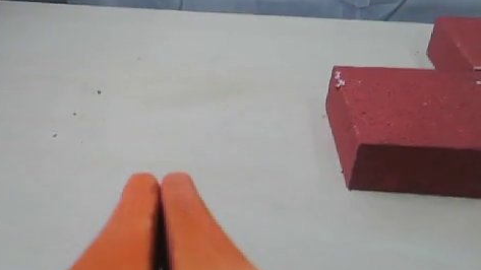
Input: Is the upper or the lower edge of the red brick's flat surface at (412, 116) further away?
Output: The upper edge.
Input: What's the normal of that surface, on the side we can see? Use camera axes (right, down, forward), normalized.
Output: [0.07, -0.79, -0.61]
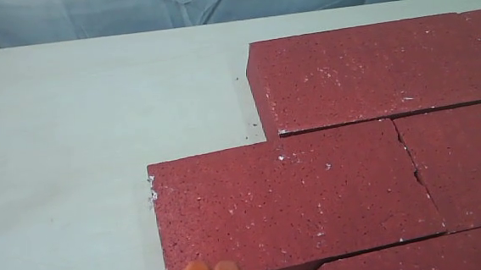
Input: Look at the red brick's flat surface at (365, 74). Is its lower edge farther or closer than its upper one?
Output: Closer.
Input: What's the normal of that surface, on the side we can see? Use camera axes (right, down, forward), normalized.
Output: [0.07, -0.55, -0.83]
